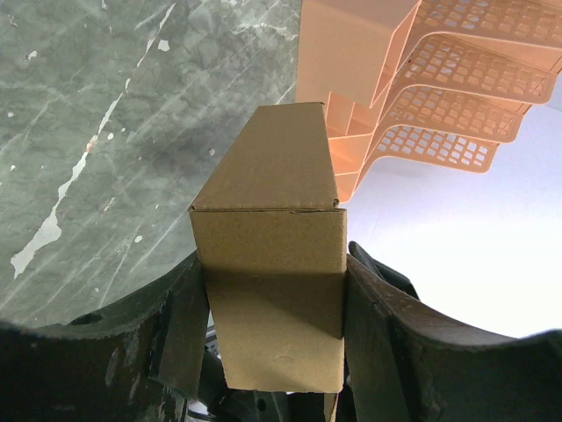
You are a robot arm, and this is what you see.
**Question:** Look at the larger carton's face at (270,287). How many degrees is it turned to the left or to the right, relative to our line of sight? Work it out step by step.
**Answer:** Normal (right, down, forward): (-0.08, 0.47, -0.88)
Result: 8° to the left

